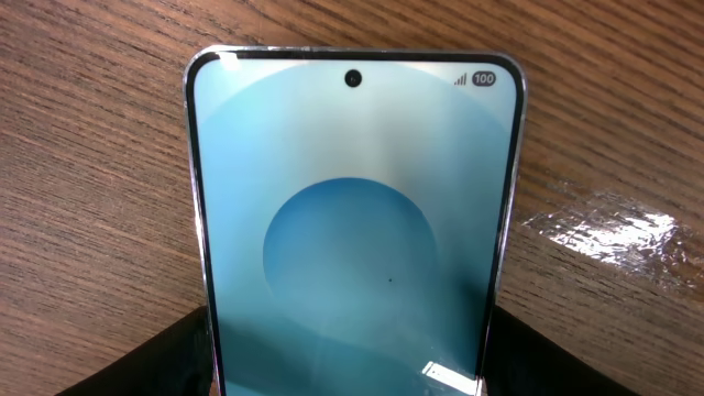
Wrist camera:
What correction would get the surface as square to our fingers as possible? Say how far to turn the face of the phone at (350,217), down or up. turn it 10° down
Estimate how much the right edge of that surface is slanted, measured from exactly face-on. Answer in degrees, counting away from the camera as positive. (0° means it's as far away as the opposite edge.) 0
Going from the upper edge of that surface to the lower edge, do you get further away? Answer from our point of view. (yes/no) yes
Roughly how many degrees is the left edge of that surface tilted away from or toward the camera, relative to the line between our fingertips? 0°
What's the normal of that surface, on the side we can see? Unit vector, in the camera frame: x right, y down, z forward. x=0.00, y=0.27, z=-0.96
